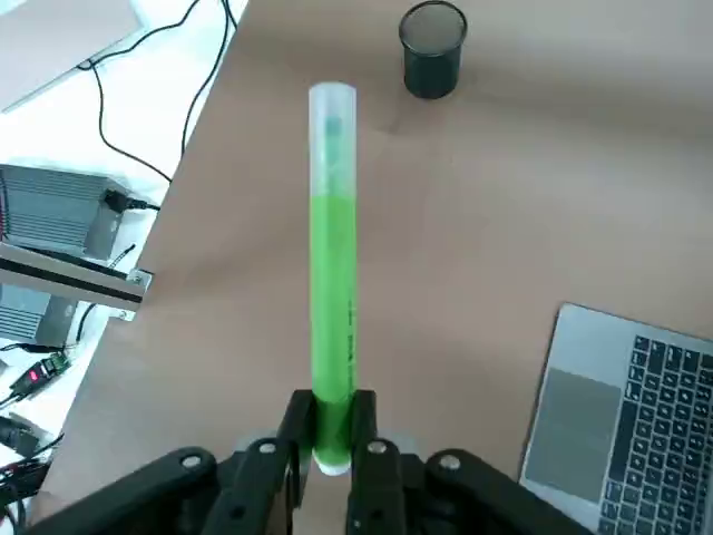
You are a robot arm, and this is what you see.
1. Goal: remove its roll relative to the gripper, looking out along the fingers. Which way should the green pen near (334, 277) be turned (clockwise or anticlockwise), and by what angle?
Turn it anticlockwise by 1 degree.
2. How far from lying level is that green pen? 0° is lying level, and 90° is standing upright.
15 degrees.
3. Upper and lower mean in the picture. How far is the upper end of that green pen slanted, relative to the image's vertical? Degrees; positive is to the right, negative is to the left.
0
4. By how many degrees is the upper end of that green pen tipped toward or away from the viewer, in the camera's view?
Toward by 4 degrees.
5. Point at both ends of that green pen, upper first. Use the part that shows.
(335, 82) and (334, 474)
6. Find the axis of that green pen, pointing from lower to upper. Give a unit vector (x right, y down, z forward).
[0.01, -1.00, -0.04]
